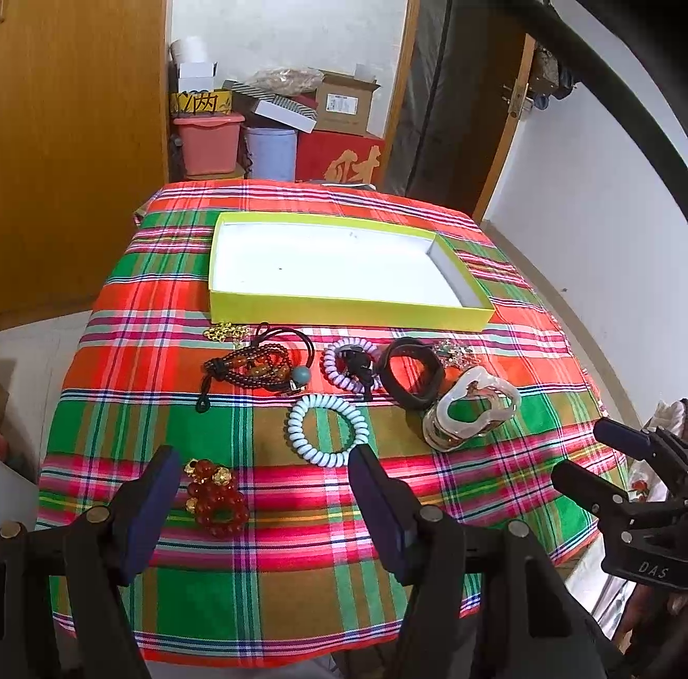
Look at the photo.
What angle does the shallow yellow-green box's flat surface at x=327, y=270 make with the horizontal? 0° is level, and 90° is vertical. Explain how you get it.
Normal (right, down, forward): (0.26, -0.66, -0.71)
Up: (0.24, -0.67, -0.70)
Result: 1°
